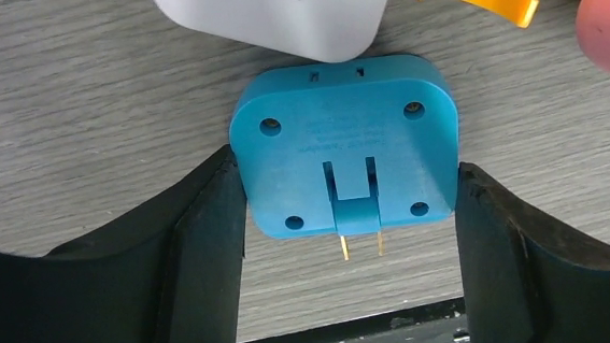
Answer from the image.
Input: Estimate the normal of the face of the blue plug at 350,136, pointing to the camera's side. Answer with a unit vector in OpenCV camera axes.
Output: [-0.08, 0.58, -0.81]
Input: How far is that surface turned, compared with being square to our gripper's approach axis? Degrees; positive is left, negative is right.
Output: -2
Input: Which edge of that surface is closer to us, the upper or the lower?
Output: The upper edge
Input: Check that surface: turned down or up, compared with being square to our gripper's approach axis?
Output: Up
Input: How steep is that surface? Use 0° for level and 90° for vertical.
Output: 3 degrees
